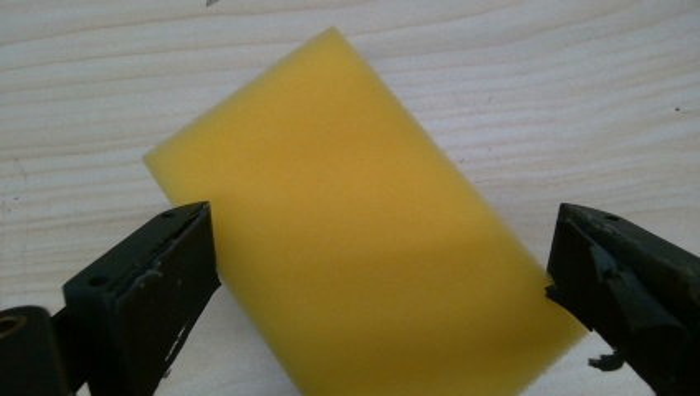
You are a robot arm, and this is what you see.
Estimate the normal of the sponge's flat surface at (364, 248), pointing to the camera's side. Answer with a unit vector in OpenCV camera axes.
(-0.02, -0.19, -0.98)
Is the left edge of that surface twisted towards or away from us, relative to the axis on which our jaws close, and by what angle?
1 degree away
